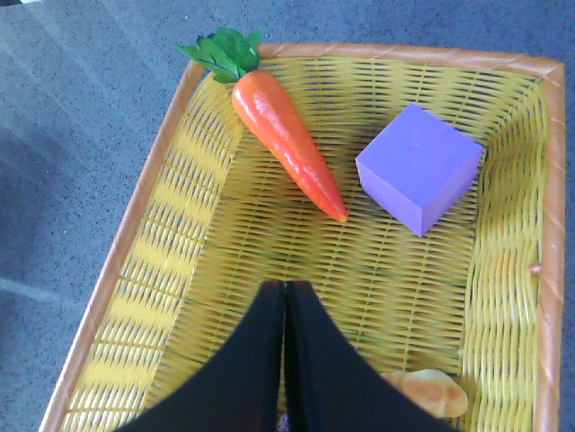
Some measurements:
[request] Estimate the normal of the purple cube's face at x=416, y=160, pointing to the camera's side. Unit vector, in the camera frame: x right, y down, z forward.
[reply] (-0.24, -0.35, -0.90)
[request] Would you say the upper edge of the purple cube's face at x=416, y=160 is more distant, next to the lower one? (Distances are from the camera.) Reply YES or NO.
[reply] YES
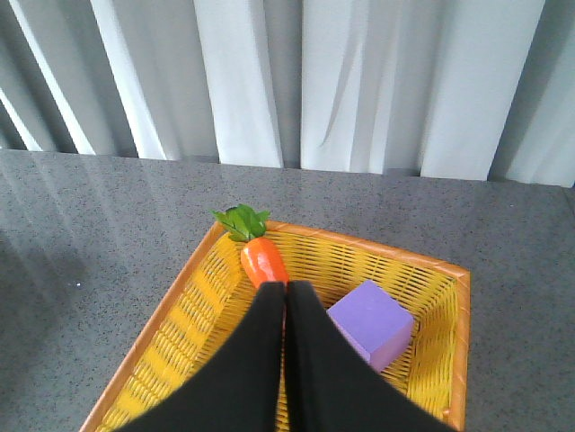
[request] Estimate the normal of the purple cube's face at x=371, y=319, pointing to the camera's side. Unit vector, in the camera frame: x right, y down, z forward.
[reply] (-0.08, -0.69, -0.72)
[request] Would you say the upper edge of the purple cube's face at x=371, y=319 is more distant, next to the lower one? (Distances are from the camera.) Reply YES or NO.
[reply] YES
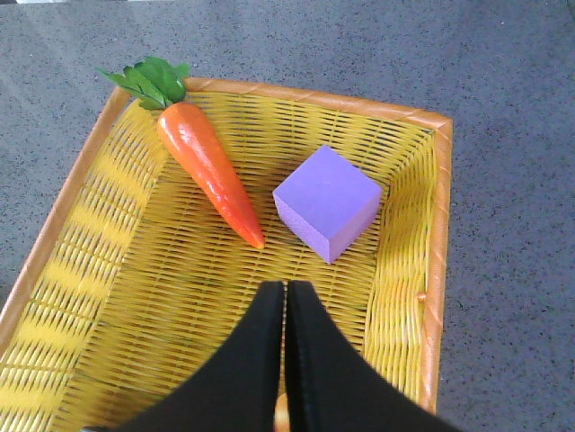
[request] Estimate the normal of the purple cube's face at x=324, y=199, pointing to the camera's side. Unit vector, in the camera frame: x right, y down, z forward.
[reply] (-0.08, -0.38, -0.92)
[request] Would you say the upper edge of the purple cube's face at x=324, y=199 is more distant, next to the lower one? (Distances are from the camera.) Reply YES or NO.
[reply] YES
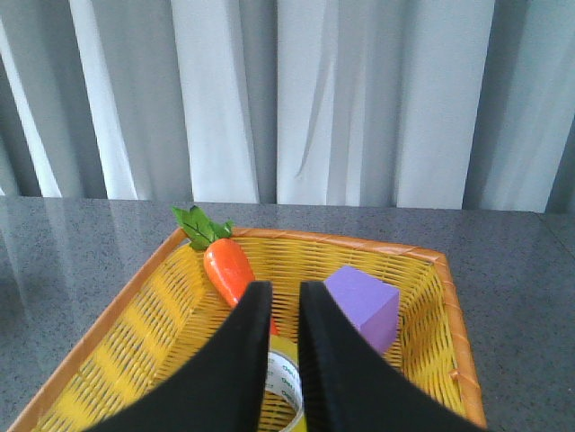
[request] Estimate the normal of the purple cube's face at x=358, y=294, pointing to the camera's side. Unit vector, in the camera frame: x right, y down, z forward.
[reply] (-0.04, -0.86, -0.51)
